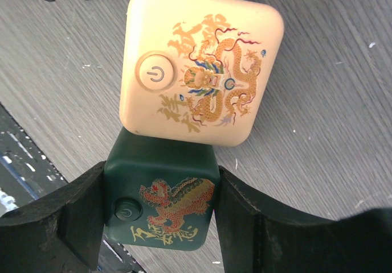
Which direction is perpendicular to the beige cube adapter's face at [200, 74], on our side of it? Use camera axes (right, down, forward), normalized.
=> x=0.08, y=0.38, z=-0.92
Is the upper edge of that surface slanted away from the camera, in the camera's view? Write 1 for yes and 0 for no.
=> 0
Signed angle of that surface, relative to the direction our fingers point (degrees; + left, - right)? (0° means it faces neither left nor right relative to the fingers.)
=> 2
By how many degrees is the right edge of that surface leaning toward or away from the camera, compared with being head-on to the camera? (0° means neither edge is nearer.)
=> 6° away
